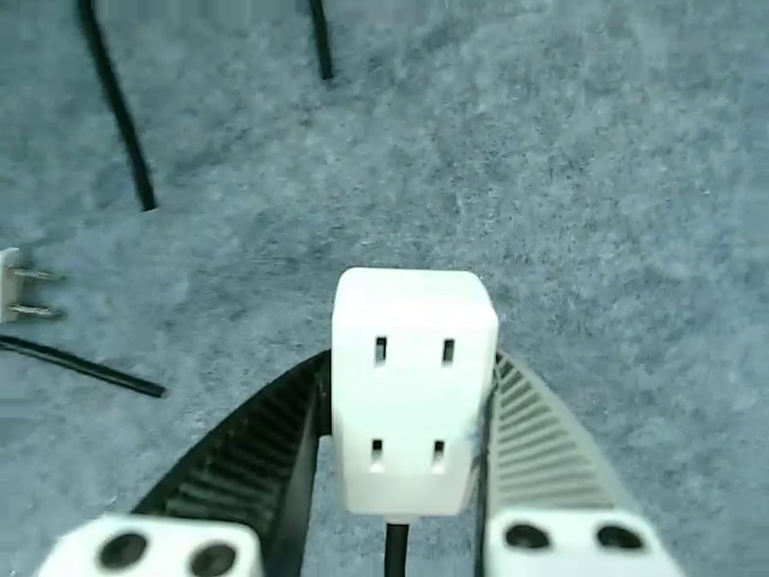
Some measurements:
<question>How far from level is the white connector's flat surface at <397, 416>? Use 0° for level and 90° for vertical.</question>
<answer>8 degrees.</answer>
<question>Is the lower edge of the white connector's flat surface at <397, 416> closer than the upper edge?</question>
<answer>No.</answer>
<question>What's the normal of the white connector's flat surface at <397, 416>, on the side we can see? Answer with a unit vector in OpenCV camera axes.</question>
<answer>[-0.04, 0.42, -0.91]</answer>
